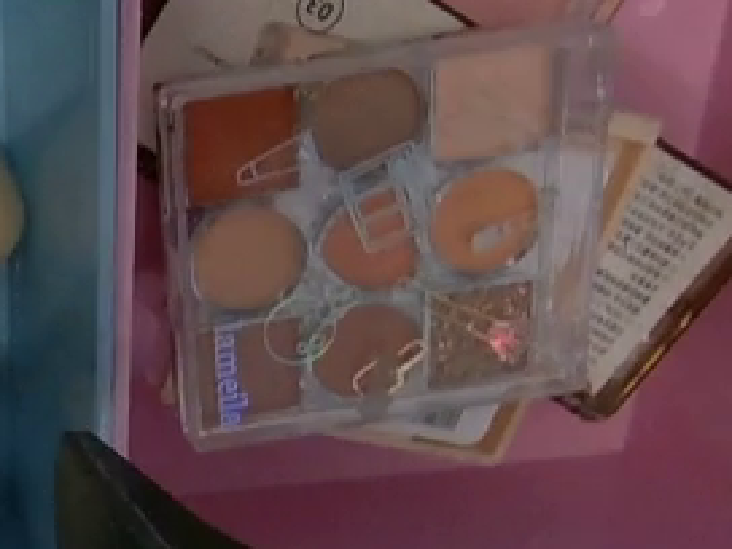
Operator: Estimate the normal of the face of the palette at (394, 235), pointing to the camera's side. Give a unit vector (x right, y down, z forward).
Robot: [0.40, 0.34, -0.85]
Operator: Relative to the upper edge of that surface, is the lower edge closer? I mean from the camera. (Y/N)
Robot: N
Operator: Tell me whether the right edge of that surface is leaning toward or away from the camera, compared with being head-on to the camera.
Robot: Away
